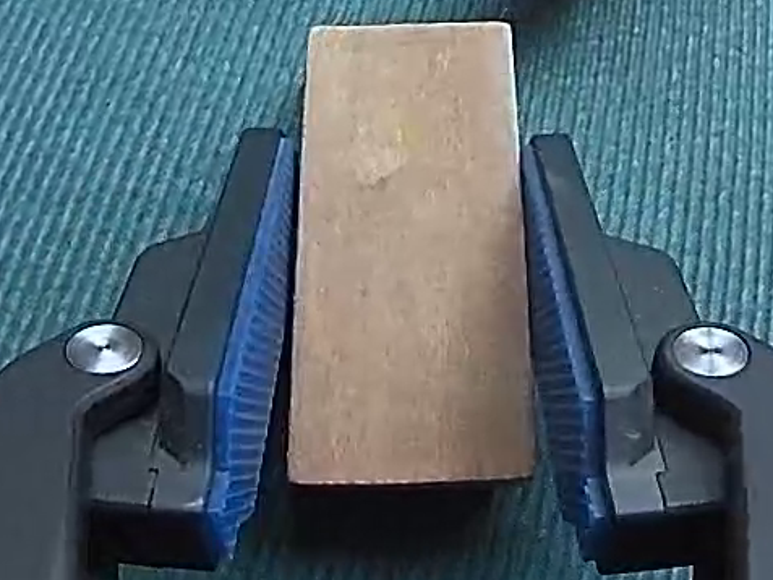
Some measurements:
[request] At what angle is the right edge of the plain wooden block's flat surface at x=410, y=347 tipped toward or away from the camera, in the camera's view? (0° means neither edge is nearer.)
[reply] 1 deg away from the camera
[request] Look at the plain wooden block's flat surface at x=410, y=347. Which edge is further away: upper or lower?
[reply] the upper edge
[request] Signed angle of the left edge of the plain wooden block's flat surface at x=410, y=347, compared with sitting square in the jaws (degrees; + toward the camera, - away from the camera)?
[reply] -1
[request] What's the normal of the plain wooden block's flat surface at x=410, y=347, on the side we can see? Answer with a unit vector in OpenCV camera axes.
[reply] x=-0.01, y=-0.23, z=-0.97
